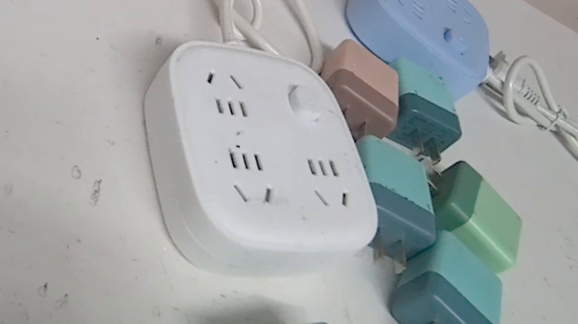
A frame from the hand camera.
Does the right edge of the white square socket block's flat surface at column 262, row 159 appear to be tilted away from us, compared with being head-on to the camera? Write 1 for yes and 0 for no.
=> 1
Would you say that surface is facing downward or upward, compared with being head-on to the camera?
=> Upward
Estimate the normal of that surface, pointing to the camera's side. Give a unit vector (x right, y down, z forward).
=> x=0.58, y=-0.51, z=-0.63
